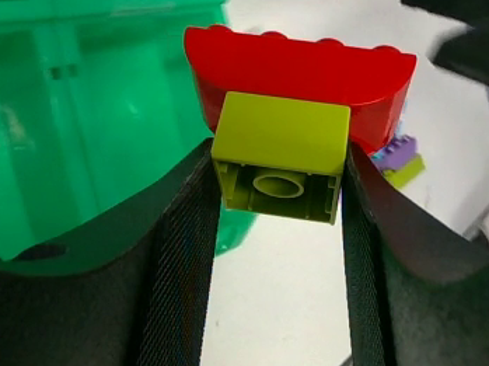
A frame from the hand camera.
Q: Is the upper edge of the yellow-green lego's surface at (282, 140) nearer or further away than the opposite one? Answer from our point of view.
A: further away
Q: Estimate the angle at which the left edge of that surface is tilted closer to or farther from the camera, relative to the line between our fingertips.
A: closer to the camera by 1 degree
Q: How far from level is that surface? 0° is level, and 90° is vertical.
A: 47 degrees
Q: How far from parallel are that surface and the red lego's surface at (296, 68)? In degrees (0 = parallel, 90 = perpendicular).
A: 1 degree
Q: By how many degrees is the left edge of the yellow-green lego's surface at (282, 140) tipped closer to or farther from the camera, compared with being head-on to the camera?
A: farther from the camera by 1 degree
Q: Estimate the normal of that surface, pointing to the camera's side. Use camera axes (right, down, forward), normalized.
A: x=-0.08, y=-0.33, z=-0.94
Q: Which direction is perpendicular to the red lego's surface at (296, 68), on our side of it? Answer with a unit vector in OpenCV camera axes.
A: x=-0.10, y=-0.35, z=-0.93
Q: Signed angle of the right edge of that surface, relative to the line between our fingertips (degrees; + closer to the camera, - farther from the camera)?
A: 0
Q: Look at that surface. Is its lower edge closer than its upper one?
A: yep
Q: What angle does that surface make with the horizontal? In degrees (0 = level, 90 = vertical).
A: 48 degrees
